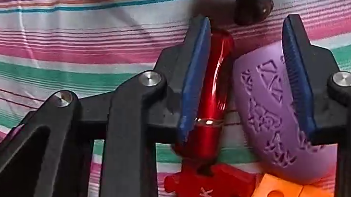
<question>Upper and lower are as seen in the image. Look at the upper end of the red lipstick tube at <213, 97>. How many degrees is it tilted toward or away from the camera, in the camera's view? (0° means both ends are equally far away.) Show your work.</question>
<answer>Ends: upper <224, 31>; lower <202, 163>
Axis, lower to upper (right, down, forward): [0.20, -0.98, -0.06]
Result: 2° toward</answer>
